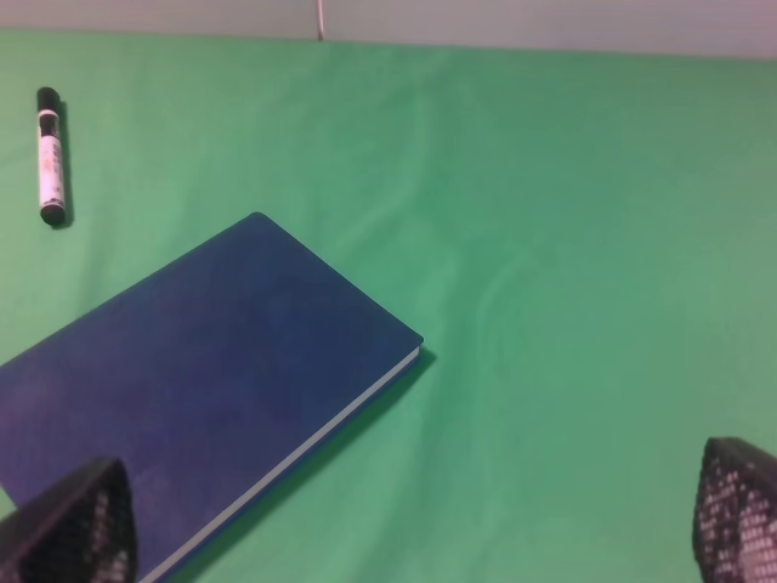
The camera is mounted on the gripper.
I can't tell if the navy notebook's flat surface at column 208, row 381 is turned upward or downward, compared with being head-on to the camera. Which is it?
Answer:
up
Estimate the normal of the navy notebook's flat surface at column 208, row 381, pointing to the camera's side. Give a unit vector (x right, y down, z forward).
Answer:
[0.02, -0.66, -0.75]
